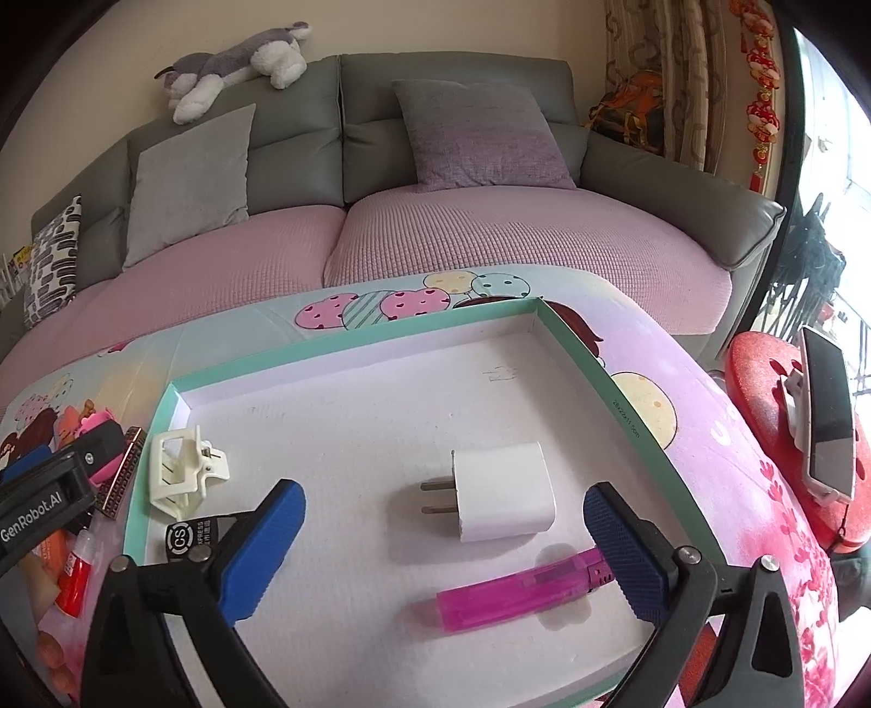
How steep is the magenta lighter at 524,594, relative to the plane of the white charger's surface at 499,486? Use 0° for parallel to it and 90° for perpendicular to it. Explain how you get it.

Ends: right 608,562; left 436,615
Axis, left to right (right, down, forward): (0.98, -0.19, 0.09)
Other normal: (-0.05, -0.74, -0.67)
Result: 2°

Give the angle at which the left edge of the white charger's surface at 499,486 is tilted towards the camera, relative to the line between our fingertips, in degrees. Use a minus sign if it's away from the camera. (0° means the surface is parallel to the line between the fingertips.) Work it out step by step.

Normal (right, down, forward): (-0.05, -0.74, -0.67)
Line between the fingertips: (1.00, 0.00, -0.02)
Result: -2

